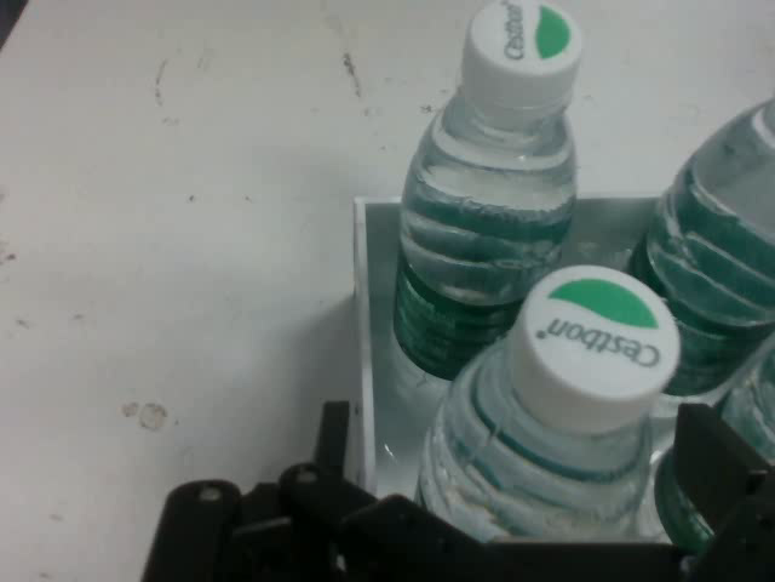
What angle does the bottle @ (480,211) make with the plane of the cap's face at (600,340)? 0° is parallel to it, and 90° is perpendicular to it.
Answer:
76 deg.
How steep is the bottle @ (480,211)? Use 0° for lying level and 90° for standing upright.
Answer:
78 deg.
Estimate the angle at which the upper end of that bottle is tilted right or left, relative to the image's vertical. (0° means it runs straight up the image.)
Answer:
Right by 19 deg.
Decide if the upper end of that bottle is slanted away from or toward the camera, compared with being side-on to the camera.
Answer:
Toward.
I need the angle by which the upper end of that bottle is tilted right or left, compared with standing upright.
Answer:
Right by 5 deg.
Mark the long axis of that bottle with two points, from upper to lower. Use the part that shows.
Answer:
(550,5) and (417,400)
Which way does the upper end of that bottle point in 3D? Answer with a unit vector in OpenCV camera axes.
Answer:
x=0.16, y=-0.67, z=-0.73
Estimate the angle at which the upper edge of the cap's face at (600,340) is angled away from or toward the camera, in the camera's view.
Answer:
Away by 29 deg.
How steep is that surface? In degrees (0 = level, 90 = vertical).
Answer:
3 deg.
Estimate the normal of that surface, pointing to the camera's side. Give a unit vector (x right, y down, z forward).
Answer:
x=-0.02, y=-0.53, z=-0.85
